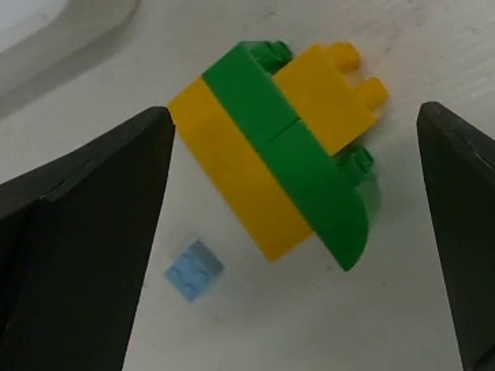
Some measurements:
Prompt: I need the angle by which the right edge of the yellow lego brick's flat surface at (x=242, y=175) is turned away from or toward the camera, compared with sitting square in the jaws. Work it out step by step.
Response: Normal (right, down, forward): [-0.36, 0.25, -0.90]
Line between the fingertips: [0.99, 0.00, -0.13]
Result: 14 degrees toward

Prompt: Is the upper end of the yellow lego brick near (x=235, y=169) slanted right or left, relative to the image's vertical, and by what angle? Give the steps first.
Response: Ends: upper (x=182, y=90); lower (x=291, y=250)
Result: 34 degrees left

